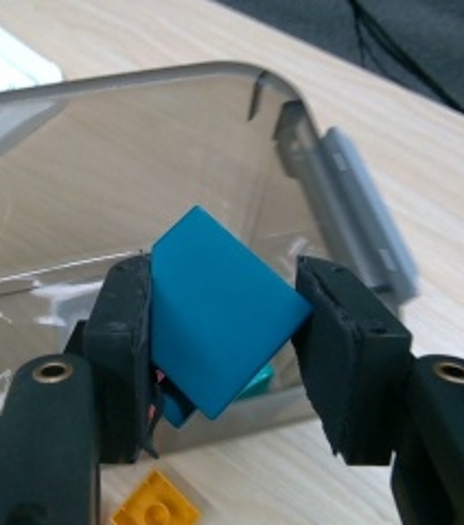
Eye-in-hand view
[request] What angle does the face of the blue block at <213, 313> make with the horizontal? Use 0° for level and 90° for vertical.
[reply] 17 deg
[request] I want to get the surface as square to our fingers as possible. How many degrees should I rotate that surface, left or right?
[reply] turn it 11 deg right
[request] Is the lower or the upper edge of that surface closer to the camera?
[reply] lower
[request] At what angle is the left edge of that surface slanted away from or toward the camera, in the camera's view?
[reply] 6 deg away
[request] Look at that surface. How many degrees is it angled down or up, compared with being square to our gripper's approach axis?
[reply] 33 deg up
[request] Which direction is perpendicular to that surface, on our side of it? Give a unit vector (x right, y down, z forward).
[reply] (-0.06, -0.26, -0.96)
